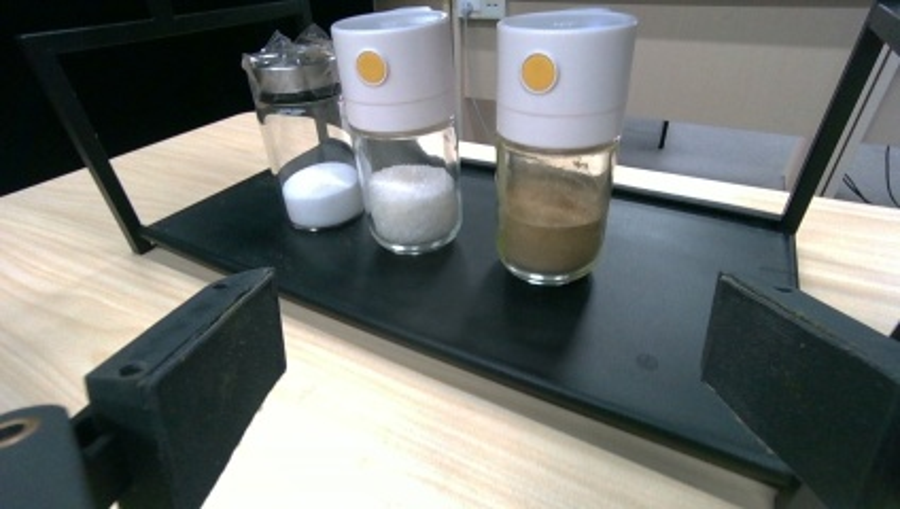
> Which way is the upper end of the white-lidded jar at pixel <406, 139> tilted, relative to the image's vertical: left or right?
Left
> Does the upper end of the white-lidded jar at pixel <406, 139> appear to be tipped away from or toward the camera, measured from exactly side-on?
Toward
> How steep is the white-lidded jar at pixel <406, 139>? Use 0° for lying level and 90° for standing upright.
85 degrees
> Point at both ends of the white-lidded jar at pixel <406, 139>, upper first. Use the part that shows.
<386, 10> and <423, 252>
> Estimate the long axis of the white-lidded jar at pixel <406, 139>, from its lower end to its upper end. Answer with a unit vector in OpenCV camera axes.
(-0.09, -0.79, -0.60)
